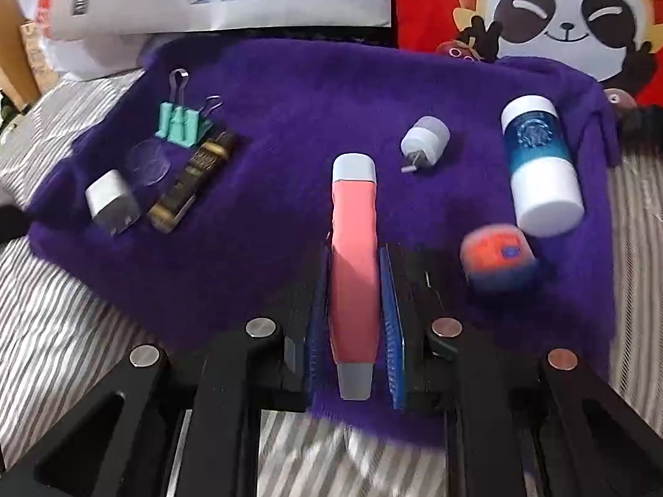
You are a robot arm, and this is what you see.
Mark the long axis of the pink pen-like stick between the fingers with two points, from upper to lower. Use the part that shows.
(352,153) and (354,400)
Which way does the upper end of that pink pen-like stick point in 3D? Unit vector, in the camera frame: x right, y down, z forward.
[0.02, -0.93, 0.36]
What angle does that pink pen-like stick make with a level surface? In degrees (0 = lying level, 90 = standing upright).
4 deg
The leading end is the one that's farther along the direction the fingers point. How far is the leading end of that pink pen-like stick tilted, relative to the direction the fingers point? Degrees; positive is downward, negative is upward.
-40
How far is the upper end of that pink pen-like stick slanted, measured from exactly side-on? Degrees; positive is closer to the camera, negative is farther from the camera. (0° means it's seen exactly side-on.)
-19
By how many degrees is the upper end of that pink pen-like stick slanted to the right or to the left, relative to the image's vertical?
left by 1 deg
